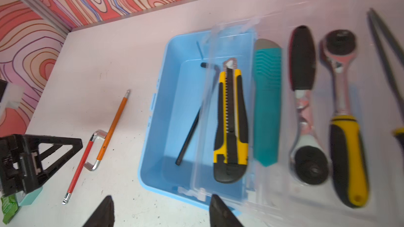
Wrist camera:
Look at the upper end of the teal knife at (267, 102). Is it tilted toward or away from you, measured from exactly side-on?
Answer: away from me
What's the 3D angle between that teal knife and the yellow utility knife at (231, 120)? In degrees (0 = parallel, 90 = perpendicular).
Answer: 7°
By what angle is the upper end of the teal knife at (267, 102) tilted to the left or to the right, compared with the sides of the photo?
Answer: 1° to the right
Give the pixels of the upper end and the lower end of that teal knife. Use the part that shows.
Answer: (268, 37) and (266, 166)
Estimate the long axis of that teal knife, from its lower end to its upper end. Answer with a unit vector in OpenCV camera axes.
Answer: x=0.11, y=-0.95, z=0.28
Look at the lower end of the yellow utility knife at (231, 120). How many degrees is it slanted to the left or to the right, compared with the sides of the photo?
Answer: 0°
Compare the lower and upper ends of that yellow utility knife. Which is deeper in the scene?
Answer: the upper end
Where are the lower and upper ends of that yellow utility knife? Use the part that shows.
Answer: (232, 185) and (231, 58)
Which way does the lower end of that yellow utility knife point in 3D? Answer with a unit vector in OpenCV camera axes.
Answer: x=-0.06, y=0.93, z=-0.37
